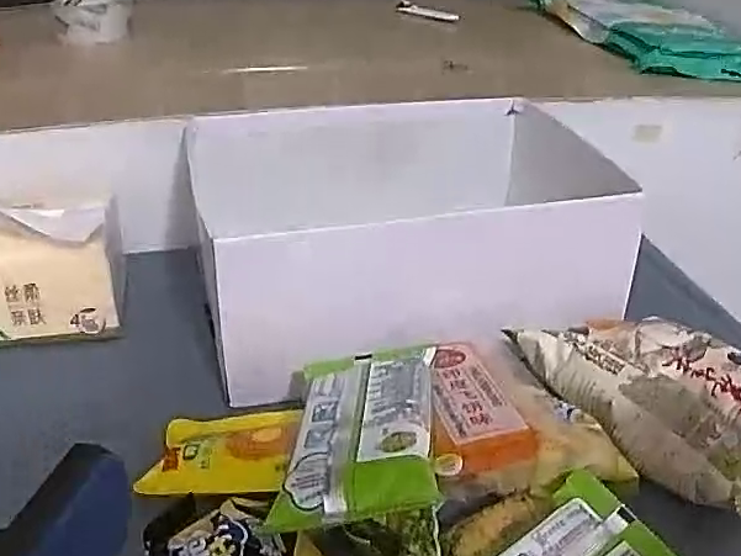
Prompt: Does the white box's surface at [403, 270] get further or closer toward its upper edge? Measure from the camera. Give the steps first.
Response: Normal (right, down, forward): [0.28, 0.51, -0.81]
Result: closer

